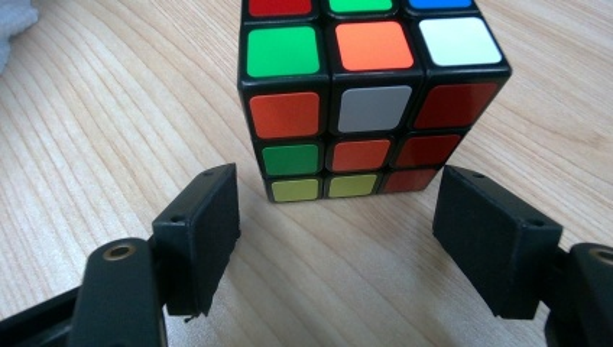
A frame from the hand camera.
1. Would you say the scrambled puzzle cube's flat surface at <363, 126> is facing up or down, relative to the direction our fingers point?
Down.
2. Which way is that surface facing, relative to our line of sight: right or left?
Right.
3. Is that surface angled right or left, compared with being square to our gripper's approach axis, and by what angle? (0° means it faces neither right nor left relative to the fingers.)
6 degrees right.
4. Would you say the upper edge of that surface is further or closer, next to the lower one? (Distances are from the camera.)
Closer.
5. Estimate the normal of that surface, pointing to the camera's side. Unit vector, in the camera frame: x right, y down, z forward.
(0.08, 0.87, -0.49)
